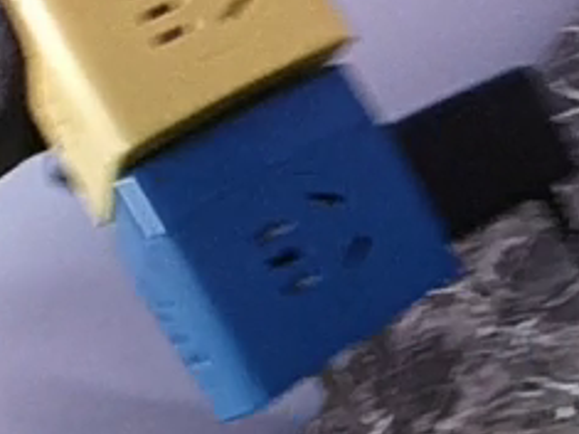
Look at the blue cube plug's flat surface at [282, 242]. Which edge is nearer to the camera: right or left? the left edge
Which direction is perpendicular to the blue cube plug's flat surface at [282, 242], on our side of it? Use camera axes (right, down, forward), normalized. (0.24, -0.12, -0.96)
